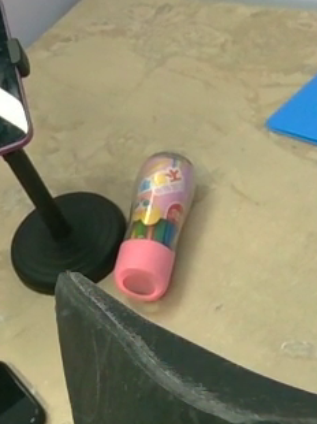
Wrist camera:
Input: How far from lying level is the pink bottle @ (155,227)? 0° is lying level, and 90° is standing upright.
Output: 3 degrees
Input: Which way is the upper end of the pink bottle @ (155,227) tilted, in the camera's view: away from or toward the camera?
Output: Away
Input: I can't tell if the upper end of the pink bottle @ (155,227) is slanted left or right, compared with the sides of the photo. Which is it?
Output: Right
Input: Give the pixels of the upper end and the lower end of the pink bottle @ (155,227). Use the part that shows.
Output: (174,153) and (136,299)
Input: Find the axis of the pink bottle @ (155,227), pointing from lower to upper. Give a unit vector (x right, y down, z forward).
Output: x=0.20, y=-0.80, z=0.57
